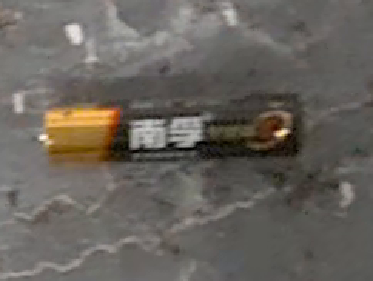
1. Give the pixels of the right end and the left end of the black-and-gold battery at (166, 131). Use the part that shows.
(301, 129) and (40, 133)
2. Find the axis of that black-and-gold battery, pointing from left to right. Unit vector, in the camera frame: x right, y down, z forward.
x=1.00, y=-0.01, z=0.03
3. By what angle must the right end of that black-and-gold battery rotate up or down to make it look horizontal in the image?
turn it down by 1°
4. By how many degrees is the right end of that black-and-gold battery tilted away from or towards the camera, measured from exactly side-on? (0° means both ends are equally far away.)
away from the camera by 1°
